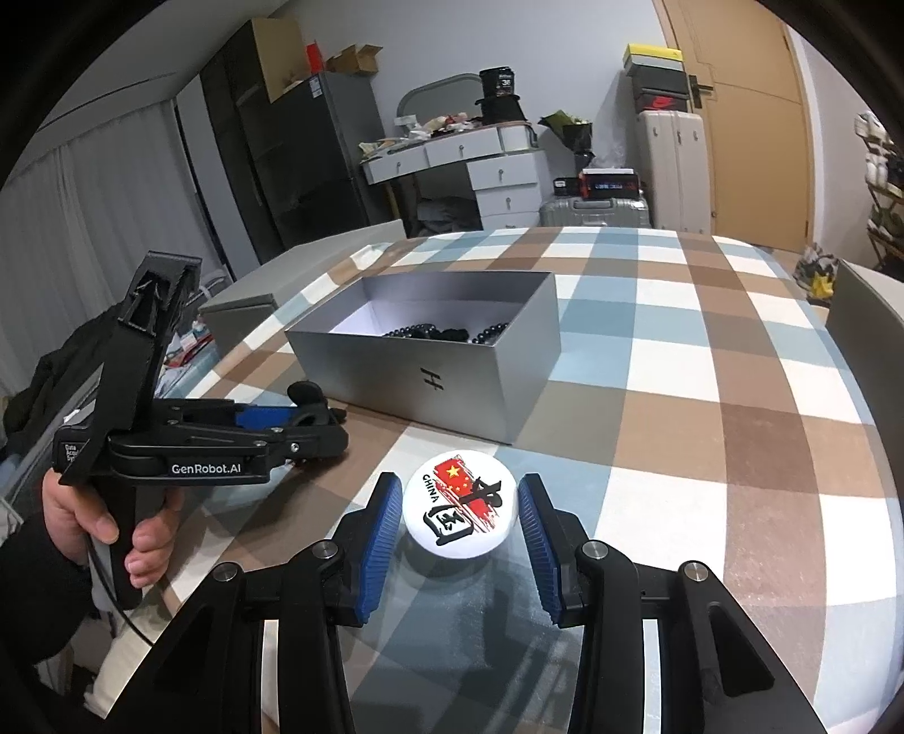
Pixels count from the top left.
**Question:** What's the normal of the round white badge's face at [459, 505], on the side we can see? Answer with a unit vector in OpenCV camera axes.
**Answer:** x=-0.09, y=-0.63, z=-0.77

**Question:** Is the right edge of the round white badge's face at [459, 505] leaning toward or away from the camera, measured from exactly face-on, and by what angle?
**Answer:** Toward by 5 degrees.

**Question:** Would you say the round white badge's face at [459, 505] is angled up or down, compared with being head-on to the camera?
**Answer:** Up.

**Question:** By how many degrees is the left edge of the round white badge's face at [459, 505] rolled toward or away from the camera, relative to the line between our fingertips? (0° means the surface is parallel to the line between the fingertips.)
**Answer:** Away by 4 degrees.

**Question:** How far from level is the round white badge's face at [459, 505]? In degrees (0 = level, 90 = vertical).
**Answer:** 18 degrees.

